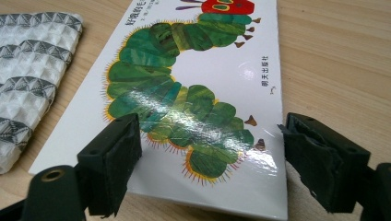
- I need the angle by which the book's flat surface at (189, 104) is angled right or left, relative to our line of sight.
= 8 degrees left
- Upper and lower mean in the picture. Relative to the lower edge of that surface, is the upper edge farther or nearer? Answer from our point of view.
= farther
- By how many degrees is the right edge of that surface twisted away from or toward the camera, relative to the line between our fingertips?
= 6 degrees toward
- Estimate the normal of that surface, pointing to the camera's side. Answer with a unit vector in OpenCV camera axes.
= (-0.09, -0.53, -0.84)
